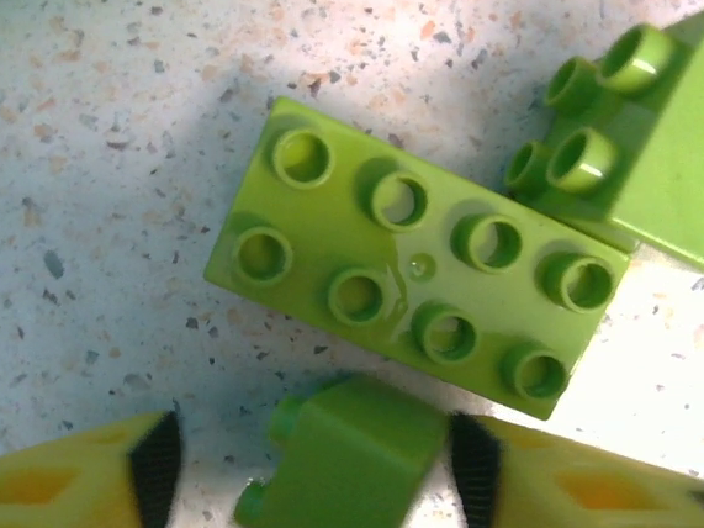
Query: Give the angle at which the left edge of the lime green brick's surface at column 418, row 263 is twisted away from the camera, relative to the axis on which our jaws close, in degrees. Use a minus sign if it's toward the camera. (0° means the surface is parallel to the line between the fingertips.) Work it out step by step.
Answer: Normal (right, down, forward): x=0.08, y=0.14, z=-0.99
Line between the fingertips: x=1.00, y=0.00, z=0.07
Result: -1
